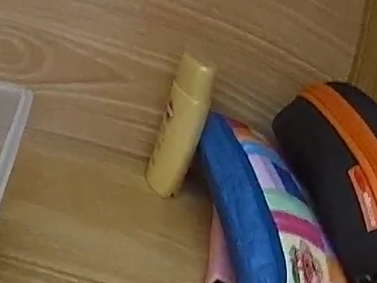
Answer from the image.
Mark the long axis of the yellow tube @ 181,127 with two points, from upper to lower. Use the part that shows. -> 199,58 and 158,196
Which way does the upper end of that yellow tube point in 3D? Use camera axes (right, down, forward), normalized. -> [0.35, -0.87, -0.36]
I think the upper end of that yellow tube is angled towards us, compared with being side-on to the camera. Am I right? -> Yes
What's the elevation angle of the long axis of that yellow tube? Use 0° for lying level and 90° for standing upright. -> 88°
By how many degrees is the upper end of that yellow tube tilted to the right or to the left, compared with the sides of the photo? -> To the right by 17°
